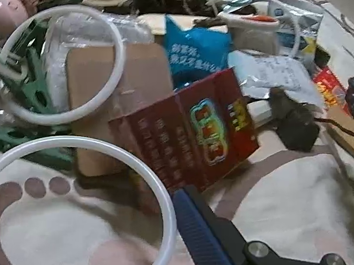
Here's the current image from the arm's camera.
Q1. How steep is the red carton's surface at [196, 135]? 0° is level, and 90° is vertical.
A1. 37°

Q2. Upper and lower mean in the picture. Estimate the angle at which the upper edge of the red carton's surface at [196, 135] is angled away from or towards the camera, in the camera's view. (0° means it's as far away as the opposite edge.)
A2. away by 5°

